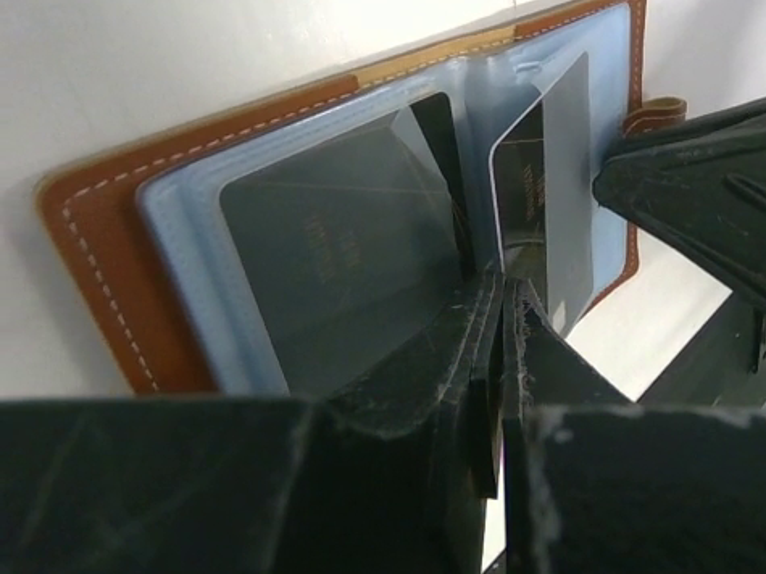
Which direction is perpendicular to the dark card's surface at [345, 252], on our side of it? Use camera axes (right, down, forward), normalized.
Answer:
(0.50, 0.47, -0.73)
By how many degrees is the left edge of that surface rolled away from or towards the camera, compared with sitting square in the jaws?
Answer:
41 deg towards
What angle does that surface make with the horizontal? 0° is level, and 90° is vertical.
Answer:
8 deg
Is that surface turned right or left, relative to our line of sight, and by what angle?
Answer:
30 deg right
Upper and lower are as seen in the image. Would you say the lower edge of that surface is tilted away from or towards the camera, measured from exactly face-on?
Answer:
Away
